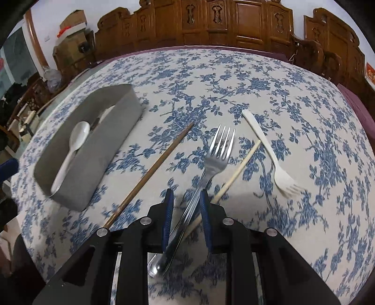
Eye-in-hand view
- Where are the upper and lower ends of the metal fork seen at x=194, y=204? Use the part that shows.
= x=229, y=126 and x=153, y=277
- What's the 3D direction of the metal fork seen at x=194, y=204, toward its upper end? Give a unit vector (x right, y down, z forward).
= (0.45, -0.74, 0.50)
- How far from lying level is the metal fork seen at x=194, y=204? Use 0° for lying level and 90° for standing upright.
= 1°
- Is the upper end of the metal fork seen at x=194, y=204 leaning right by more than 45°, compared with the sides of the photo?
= no
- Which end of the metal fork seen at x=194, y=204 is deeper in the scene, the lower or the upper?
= the upper end
